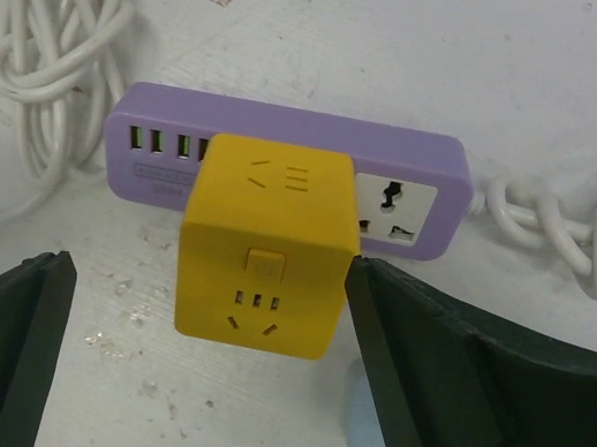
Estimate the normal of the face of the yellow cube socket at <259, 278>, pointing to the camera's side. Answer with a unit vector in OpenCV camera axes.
x=-0.02, y=0.54, z=-0.84

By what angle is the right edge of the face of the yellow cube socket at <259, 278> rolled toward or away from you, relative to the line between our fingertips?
toward by 9°

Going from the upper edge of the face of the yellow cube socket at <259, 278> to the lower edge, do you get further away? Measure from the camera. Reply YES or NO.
YES

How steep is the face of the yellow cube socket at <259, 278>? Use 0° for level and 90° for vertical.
30°

